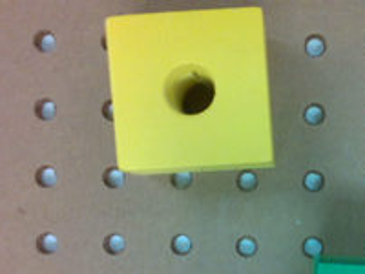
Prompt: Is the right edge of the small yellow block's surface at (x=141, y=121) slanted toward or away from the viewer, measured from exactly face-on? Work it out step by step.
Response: Normal (right, down, forward): (-0.17, -0.09, -0.98)
Result: Toward.

